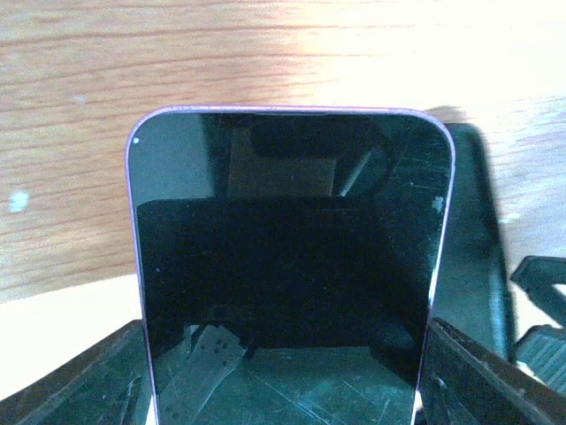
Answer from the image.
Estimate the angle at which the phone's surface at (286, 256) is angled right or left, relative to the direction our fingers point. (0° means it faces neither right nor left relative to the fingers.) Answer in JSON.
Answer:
{"direction": "right", "degrees": 1}
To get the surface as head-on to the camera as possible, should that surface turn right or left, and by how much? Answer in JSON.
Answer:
{"turn": "left", "degrees": 2}
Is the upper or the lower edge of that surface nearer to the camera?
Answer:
upper
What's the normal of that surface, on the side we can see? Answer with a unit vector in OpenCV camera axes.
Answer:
x=0.01, y=0.25, z=-0.97
